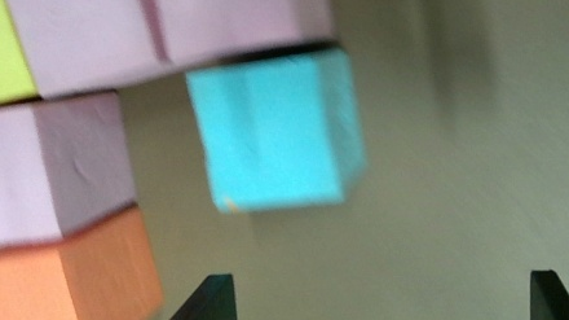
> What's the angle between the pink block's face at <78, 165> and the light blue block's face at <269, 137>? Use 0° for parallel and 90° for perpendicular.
90°
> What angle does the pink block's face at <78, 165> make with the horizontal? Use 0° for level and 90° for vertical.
89°
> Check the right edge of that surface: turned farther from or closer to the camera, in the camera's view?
Farther
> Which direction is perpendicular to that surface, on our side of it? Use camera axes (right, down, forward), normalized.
(0.94, -0.08, -0.34)
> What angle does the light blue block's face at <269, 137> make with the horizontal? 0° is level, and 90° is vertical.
2°
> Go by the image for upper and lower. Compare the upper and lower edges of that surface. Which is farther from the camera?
Lower
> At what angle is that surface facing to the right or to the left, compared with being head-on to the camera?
Left by 20°
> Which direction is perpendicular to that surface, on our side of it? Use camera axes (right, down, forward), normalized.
(-0.31, 0.24, -0.92)
